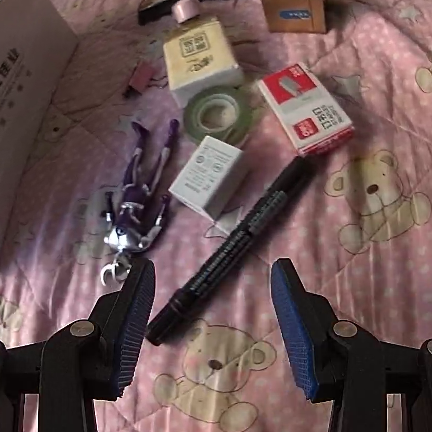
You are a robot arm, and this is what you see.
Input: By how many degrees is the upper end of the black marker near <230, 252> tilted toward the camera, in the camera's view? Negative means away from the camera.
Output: -3
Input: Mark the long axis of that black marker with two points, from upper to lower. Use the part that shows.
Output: <307, 159> and <149, 340>
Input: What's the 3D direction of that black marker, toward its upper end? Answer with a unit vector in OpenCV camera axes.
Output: x=0.66, y=-0.75, z=0.10
